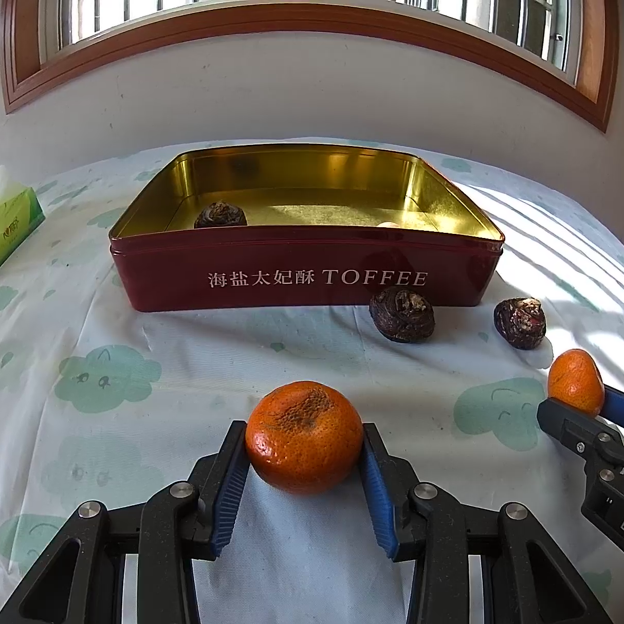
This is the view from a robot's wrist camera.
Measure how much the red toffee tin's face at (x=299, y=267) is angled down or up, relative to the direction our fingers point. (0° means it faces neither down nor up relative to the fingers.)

32° down.

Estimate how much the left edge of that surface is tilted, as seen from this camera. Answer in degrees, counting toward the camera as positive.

4

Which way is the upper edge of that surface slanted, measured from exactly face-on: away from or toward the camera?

Toward.

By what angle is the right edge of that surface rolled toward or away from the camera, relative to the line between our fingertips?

3° away.

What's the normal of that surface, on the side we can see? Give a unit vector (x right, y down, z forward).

(0.09, 0.66, -0.75)

